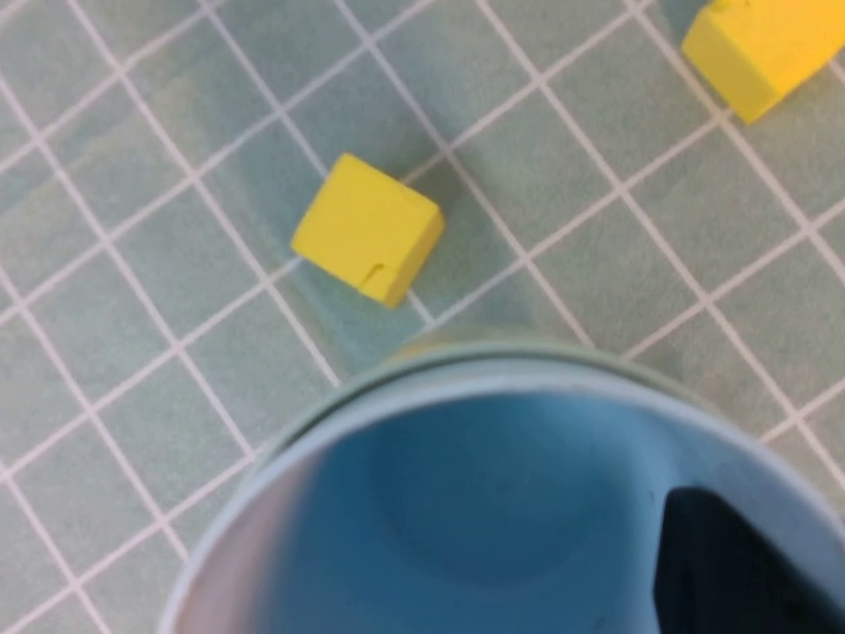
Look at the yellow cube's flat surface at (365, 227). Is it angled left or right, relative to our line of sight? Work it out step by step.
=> Normal (right, down, forward): x=-0.10, y=-0.06, z=-0.99
Result: left
